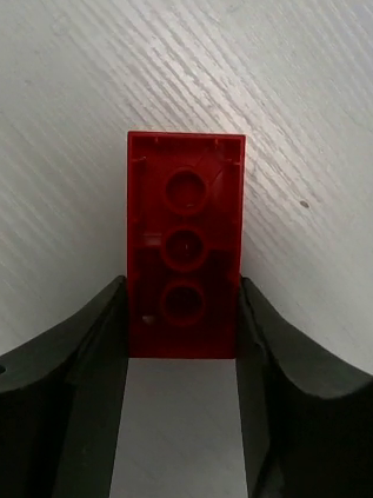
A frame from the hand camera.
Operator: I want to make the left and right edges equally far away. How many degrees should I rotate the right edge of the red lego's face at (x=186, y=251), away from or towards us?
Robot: Turn it 2 degrees away from us
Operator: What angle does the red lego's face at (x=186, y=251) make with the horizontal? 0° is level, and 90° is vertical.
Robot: 2 degrees
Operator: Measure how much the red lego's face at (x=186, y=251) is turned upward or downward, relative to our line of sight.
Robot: 10 degrees downward
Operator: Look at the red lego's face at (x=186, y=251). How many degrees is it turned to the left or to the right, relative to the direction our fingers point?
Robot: 1 degree to the right
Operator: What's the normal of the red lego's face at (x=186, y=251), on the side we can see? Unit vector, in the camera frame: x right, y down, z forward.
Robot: (-0.03, 0.17, -0.98)
